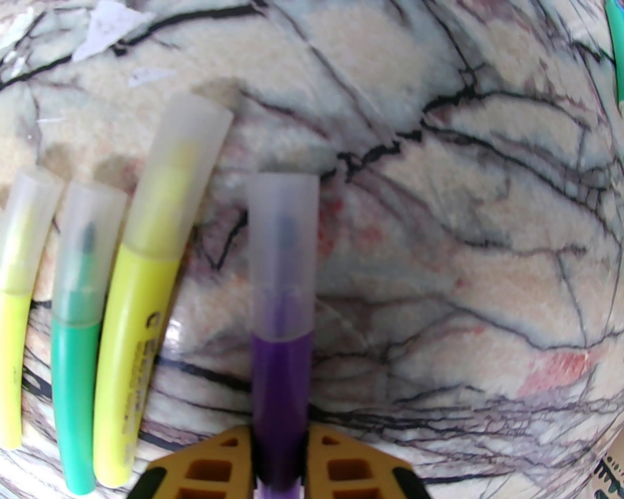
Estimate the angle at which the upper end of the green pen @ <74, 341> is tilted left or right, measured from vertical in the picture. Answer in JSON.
{"direction": "right", "degrees": 4}
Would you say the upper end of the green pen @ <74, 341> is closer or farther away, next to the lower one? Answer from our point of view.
Closer
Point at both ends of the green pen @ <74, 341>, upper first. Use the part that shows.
<101, 184> and <82, 495>
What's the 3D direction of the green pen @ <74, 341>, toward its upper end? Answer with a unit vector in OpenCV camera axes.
(0.33, -0.94, -0.08)
